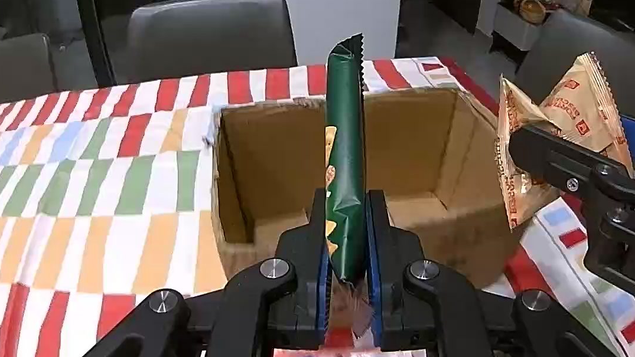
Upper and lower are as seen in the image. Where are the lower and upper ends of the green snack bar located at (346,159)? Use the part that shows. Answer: (348,284) and (345,34)
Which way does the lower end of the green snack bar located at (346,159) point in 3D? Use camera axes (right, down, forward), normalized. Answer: (-0.02, 0.95, -0.30)
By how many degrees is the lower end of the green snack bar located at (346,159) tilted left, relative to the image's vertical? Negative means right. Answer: -1
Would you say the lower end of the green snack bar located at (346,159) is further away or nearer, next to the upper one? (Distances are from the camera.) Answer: Nearer.
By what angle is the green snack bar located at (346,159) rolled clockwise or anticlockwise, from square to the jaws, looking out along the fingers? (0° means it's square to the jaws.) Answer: 1 degree anticlockwise.
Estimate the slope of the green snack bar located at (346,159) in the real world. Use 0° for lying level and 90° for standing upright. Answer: 28 degrees.
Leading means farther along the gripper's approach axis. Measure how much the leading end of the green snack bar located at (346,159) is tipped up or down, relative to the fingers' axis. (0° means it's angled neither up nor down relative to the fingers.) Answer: 46 degrees up.
